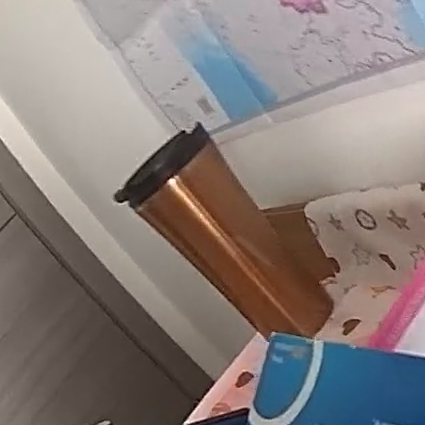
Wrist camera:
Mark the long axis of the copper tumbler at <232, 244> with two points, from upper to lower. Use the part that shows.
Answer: <153, 152> and <314, 333>
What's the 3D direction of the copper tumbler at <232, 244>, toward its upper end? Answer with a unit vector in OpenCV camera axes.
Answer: x=-0.64, y=-0.71, z=-0.29
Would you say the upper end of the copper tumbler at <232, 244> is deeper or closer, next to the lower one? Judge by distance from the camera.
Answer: closer
